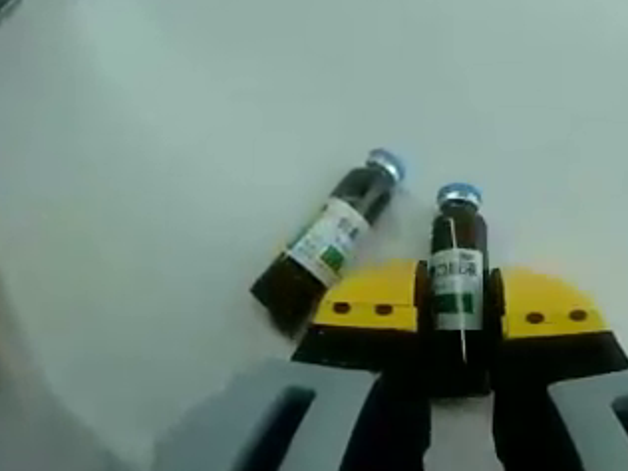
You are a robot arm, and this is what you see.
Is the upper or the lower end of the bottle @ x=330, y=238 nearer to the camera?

lower

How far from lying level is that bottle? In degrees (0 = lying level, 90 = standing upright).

1°

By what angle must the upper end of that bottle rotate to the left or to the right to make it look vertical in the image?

turn it 37° left

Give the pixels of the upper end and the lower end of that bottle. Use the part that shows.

x=393, y=155 and x=268, y=320

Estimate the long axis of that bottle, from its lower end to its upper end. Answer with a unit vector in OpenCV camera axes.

[0.61, -0.77, 0.20]

